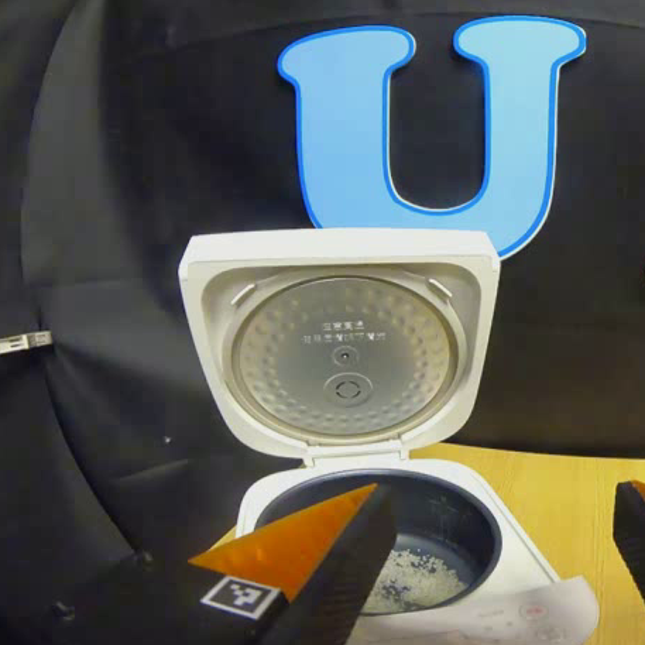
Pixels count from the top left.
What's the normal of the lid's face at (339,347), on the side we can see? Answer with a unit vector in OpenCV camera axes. [0.06, 0.60, -0.79]
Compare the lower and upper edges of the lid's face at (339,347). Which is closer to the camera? the upper edge
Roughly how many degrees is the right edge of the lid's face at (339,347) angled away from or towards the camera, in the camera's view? 7 deg away from the camera
